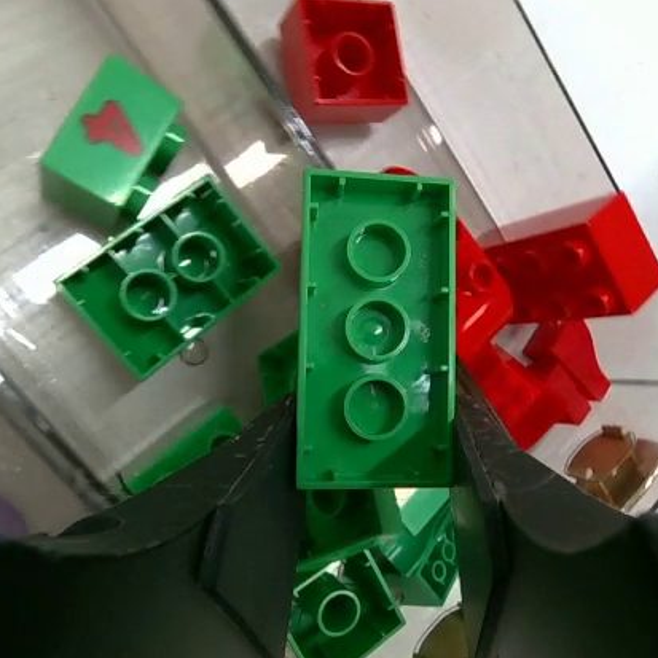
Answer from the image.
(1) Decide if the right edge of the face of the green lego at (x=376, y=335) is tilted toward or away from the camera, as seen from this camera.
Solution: Away
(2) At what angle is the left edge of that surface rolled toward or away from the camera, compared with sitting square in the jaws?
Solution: Toward by 11°
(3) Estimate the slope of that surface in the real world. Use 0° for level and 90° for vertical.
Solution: 18°
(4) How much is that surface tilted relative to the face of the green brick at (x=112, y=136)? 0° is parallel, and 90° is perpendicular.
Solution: 17°
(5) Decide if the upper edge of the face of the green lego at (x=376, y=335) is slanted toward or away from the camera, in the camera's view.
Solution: Away
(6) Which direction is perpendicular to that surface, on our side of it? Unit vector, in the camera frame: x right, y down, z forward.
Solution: [0.08, -0.16, -0.98]
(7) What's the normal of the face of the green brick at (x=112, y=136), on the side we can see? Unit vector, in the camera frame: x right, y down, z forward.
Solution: [0.35, -0.06, -0.93]
